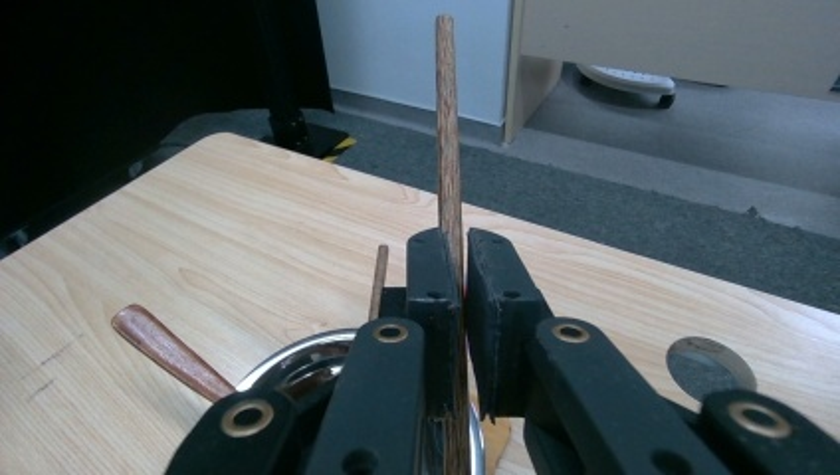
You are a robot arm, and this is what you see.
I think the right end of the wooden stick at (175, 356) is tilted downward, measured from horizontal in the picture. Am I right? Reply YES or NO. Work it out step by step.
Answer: Ends: right (226, 397); left (120, 312)
Result: YES
